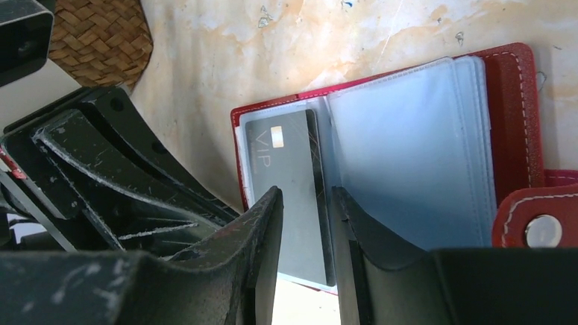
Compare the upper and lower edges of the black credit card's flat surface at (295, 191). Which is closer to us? Upper.
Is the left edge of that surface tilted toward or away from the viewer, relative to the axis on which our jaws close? Away.
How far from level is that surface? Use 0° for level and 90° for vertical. 1 degree.
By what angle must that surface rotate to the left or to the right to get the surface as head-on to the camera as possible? Turn it 45 degrees right.
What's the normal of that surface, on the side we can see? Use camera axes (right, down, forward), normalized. x=-0.71, y=0.15, z=-0.69
